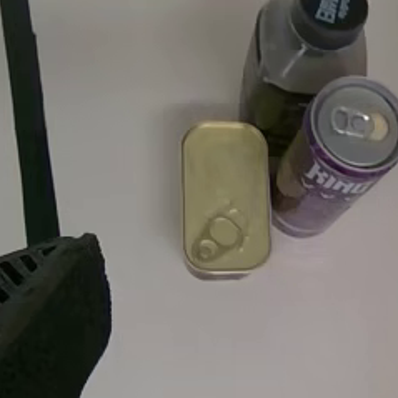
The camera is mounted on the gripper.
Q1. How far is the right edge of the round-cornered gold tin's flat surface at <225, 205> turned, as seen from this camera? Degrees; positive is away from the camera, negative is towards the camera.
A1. 4

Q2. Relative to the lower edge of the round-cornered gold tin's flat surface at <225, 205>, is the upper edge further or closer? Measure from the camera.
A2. further

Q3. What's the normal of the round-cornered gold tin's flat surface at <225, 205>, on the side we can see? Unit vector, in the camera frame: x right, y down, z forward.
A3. (0.04, -0.25, -0.97)

